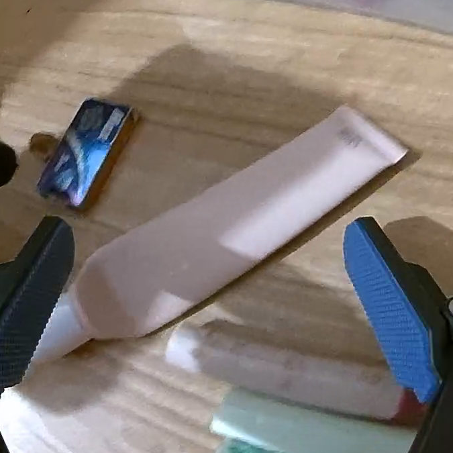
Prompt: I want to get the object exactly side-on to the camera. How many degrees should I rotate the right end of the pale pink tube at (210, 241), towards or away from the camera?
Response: Turn it 2 degrees towards the camera.

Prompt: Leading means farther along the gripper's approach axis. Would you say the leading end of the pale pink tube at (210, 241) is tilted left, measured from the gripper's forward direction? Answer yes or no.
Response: No.

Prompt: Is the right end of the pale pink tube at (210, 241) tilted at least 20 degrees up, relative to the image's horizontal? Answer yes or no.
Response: Yes.

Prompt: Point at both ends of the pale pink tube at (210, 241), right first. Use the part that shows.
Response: (384, 118) and (26, 346)

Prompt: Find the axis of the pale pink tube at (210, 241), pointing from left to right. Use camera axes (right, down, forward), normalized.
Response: [0.83, -0.55, 0.09]

